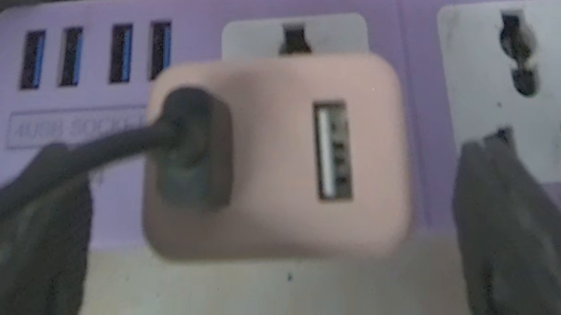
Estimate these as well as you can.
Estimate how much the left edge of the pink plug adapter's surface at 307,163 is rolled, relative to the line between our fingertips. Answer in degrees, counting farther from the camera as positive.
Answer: 5
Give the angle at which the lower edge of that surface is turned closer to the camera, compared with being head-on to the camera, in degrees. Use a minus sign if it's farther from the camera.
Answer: -4
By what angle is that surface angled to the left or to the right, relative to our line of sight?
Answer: To the left by 2 deg
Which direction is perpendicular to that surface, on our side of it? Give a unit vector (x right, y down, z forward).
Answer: [-0.08, 0.06, -1.00]
